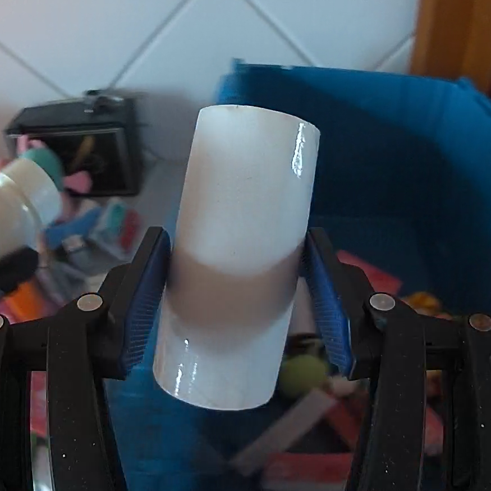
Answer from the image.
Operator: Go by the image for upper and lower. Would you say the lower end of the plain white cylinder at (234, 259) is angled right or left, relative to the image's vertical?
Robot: Left
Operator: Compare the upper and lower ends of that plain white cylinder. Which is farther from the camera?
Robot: Lower
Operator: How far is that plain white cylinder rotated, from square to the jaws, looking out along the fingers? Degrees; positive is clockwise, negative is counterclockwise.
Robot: 10
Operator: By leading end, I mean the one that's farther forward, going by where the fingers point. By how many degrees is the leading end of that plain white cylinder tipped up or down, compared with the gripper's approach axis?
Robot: Up by 65 degrees
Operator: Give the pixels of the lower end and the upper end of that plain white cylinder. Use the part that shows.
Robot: (209, 408) and (258, 107)
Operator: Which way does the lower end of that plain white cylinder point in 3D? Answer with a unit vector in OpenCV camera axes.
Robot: (-0.16, 0.98, 0.10)
